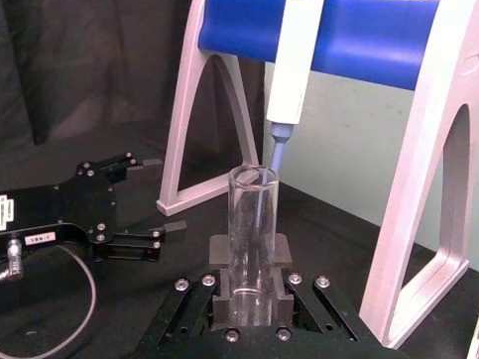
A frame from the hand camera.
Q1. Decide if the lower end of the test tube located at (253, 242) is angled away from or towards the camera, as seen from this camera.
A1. away

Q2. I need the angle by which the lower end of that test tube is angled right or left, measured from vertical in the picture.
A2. left by 2°

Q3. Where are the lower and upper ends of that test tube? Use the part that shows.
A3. (249, 327) and (256, 165)

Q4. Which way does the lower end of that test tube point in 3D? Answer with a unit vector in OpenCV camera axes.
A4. (-0.03, 0.93, 0.36)

